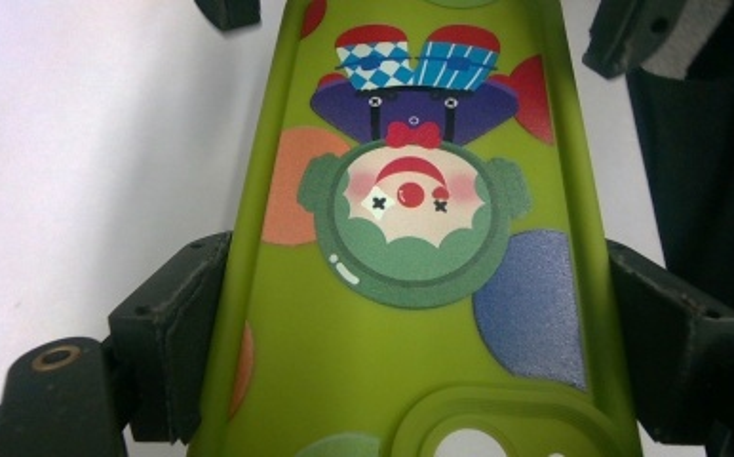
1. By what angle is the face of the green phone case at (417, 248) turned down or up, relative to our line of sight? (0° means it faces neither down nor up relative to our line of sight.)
20° up
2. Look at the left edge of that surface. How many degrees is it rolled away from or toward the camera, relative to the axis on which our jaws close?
4° away from the camera
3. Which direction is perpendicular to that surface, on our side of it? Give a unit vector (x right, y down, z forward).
x=-0.06, y=-0.38, z=-0.92
